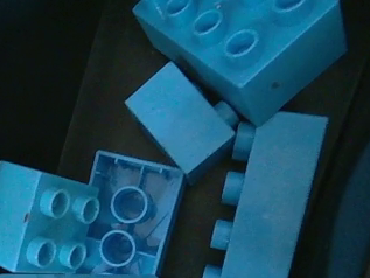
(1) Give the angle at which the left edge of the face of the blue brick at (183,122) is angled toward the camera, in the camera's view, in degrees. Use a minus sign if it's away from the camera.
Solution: -4
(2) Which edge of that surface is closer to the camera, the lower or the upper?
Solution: the lower edge
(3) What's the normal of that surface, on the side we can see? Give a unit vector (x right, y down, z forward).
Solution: [-0.07, -0.23, -0.97]
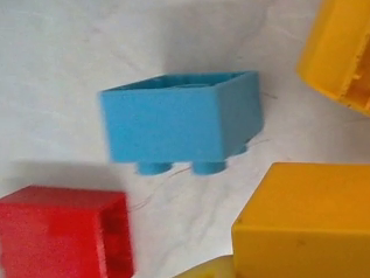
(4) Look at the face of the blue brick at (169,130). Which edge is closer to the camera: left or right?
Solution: the right edge
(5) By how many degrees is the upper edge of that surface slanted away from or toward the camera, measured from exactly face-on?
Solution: 17° toward the camera
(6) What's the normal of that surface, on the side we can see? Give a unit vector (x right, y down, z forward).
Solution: [-0.45, 0.27, -0.85]
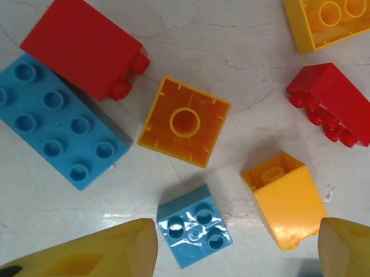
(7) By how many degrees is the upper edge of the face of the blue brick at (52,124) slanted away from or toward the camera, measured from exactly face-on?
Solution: 6° toward the camera
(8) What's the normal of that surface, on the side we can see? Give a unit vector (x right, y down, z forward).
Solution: [0.11, 0.15, -0.98]
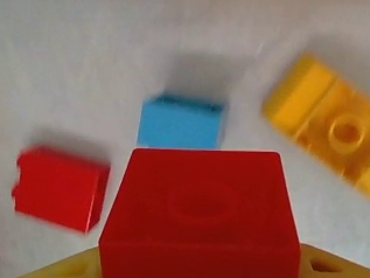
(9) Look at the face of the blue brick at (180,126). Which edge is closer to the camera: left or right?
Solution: the right edge
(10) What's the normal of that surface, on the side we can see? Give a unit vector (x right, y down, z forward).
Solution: [-0.20, 0.19, -0.96]
